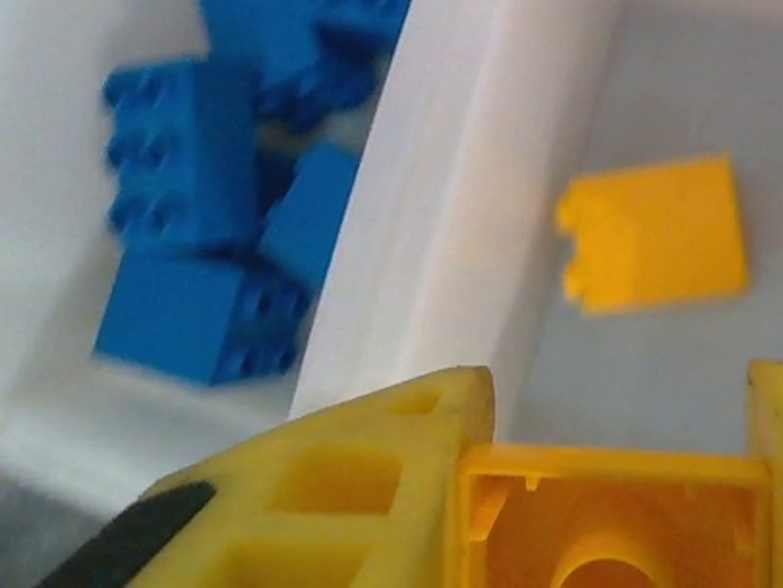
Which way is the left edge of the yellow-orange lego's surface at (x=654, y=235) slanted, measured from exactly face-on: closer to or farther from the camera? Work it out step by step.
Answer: Normal (right, down, forward): [-0.46, 0.02, -0.89]
Result: Farther from the camera.
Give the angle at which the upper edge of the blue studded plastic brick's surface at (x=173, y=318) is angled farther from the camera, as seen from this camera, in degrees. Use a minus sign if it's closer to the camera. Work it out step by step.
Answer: Normal (right, down, forward): [-0.48, 0.07, -0.88]
Result: -5
